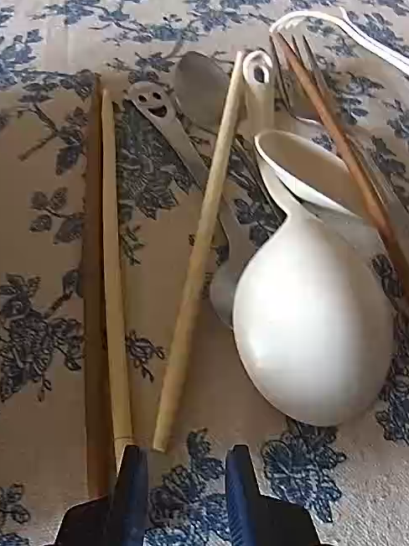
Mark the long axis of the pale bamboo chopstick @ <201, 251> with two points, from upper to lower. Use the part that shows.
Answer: <244, 52> and <158, 451>
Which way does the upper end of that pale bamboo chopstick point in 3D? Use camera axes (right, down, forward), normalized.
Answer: (0.17, -0.83, 0.53)
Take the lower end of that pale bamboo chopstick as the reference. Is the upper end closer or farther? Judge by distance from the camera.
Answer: Farther
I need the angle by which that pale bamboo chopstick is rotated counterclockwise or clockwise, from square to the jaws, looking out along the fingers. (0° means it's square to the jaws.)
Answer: Clockwise by 14 degrees
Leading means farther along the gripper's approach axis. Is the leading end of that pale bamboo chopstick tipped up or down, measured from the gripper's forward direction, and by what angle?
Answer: Up by 49 degrees
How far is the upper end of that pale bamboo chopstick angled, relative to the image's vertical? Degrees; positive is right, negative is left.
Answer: 12
